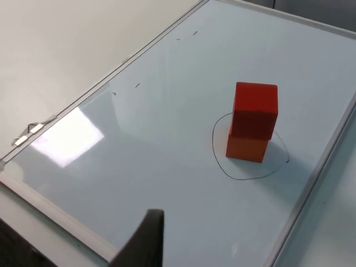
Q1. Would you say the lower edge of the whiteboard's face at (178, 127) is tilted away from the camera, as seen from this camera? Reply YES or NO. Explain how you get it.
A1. Normal (right, down, forward): [-0.05, -0.67, -0.74]
Result: NO

